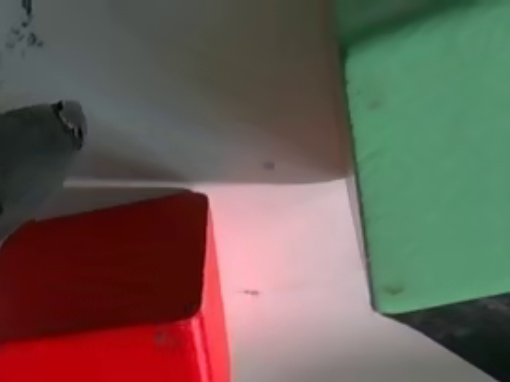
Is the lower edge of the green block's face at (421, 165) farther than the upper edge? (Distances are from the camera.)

yes

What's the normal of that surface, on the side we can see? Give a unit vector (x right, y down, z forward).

(0.04, 0.47, -0.88)

